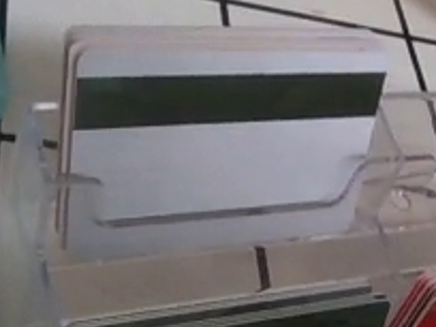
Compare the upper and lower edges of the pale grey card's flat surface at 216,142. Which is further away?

lower

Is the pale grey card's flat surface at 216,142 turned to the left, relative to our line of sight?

nope

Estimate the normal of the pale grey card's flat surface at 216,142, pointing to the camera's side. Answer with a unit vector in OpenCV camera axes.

[0.43, 0.38, -0.82]

